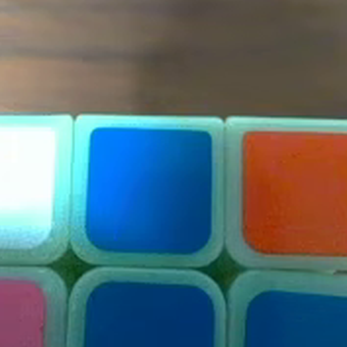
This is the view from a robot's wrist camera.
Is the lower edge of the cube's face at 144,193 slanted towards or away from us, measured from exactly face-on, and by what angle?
8 degrees towards us
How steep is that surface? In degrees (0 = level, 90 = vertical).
7 degrees
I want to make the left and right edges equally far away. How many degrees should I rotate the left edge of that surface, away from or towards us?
0 degrees
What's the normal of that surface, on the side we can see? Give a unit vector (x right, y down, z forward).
x=0.05, y=-0.16, z=-0.99
